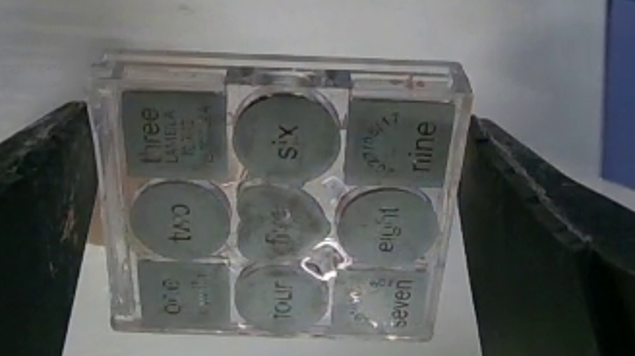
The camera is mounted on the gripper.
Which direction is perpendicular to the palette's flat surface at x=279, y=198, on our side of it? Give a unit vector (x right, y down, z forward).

(0.07, 0.59, -0.80)

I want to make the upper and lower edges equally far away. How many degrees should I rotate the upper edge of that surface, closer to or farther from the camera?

Turn it farther from the camera by 38 degrees

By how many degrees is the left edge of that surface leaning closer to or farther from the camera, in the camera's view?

Closer by 2 degrees

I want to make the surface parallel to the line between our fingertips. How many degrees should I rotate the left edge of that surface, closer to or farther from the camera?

Turn it farther from the camera by 4 degrees

